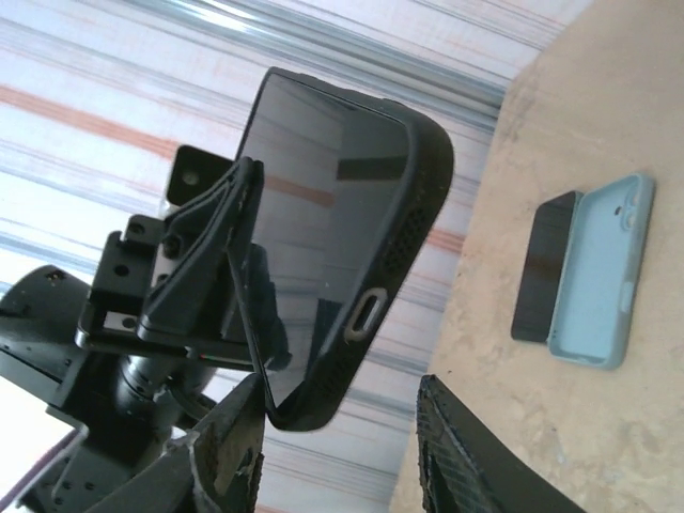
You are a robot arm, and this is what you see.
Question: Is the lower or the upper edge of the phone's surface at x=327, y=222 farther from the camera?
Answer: upper

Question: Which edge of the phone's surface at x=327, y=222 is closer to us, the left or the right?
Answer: right

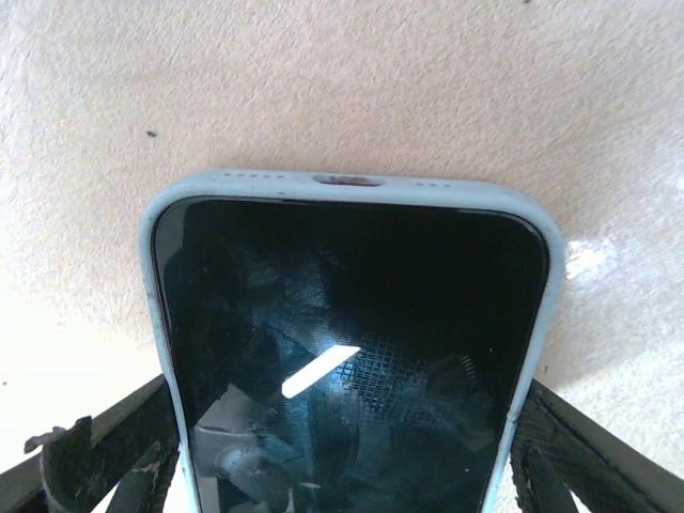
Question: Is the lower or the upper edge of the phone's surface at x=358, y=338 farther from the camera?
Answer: lower

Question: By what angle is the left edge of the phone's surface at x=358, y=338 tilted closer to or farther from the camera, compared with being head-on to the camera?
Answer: 5 deg farther

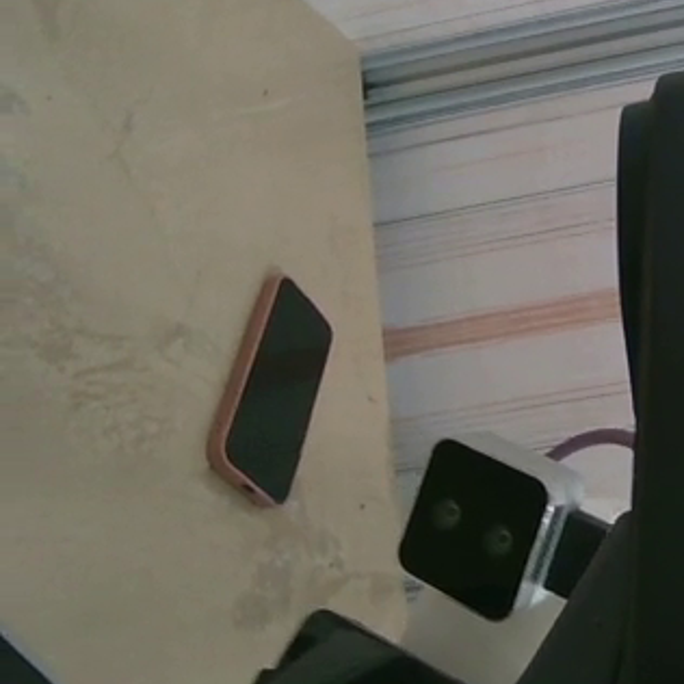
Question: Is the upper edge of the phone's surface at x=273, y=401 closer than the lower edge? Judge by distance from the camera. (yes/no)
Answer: no

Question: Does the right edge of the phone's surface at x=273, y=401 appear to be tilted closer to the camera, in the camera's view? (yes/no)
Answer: no

